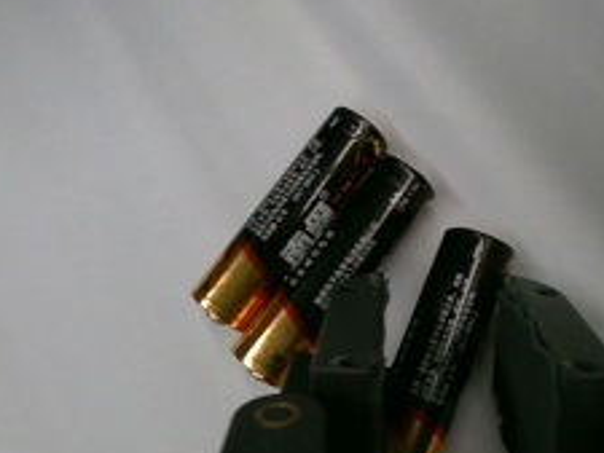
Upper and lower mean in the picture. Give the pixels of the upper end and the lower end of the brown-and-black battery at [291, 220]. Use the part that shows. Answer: [369, 122] and [213, 318]
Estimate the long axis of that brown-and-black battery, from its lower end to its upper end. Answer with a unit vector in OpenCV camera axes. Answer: x=0.62, y=-0.78, z=-0.02
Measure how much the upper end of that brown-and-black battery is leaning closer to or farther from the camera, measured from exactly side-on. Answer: closer by 1°
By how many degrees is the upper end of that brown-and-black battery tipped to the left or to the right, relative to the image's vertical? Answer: right by 38°
